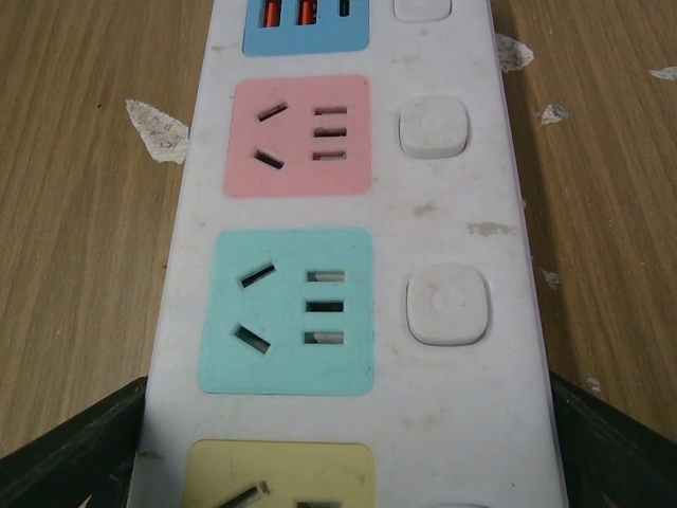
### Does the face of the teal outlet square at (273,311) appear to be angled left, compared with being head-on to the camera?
yep

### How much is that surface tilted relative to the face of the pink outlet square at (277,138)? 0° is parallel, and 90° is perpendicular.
3°

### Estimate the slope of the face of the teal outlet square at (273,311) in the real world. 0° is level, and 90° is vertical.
1°

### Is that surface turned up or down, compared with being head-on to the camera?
up

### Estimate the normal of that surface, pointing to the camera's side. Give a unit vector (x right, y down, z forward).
(-0.09, -0.36, -0.93)

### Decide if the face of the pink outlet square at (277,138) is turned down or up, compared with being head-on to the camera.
up

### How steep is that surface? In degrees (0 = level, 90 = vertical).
4°

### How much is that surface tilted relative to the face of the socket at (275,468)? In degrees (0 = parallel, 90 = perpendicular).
5°

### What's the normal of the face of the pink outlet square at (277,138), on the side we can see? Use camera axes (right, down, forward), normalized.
(-0.03, -0.37, -0.93)

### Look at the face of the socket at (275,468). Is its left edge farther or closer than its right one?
farther

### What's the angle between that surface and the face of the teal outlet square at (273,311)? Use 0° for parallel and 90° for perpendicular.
3°

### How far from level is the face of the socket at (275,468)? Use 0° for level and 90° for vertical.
4°

